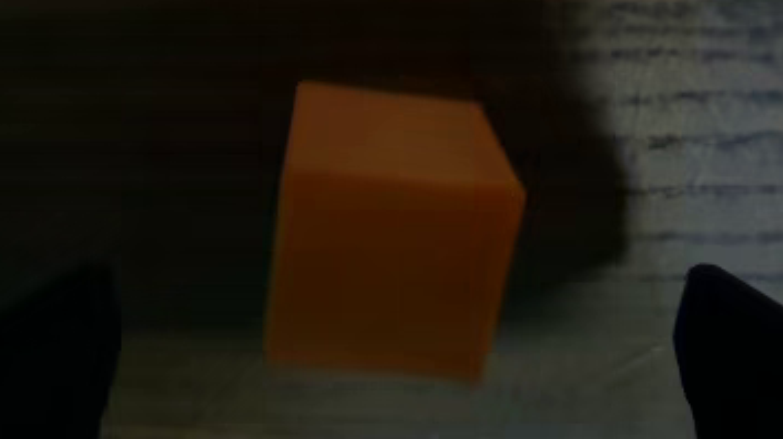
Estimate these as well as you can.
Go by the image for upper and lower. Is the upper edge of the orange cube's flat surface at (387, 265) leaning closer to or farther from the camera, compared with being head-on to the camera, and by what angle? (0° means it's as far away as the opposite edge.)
27° closer to the camera
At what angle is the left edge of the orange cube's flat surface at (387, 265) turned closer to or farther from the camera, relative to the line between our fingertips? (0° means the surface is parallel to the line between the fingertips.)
7° closer to the camera
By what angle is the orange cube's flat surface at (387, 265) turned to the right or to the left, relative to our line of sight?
3° to the right
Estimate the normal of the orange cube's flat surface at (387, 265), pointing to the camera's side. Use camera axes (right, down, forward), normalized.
(0.05, 0.40, -0.91)
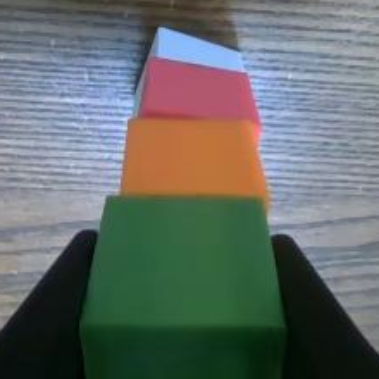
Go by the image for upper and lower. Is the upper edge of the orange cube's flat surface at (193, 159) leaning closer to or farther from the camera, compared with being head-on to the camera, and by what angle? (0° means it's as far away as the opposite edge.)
53° farther from the camera
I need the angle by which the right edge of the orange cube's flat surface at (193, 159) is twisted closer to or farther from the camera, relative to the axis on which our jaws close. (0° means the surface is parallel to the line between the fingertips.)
2° closer to the camera
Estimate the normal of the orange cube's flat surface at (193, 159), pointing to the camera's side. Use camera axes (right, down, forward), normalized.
(0.00, -0.76, -0.65)
